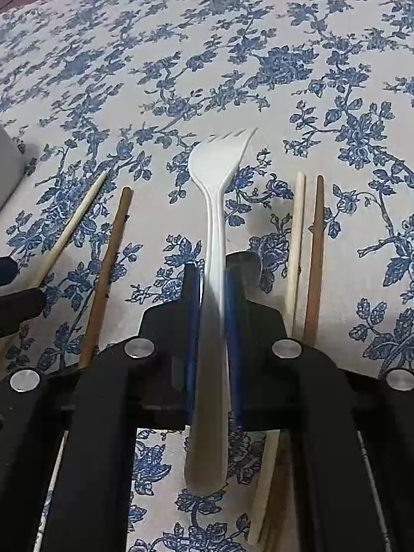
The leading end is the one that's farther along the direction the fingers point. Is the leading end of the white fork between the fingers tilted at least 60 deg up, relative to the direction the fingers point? No
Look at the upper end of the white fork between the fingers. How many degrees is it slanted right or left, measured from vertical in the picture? Right by 1 deg
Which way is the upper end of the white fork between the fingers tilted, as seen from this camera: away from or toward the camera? Away
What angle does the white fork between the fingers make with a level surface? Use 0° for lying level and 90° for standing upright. 10 deg
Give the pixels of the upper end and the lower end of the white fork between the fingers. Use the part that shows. (217, 128) and (208, 495)
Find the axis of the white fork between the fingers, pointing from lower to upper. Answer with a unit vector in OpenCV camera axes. (0.03, -0.96, 0.28)
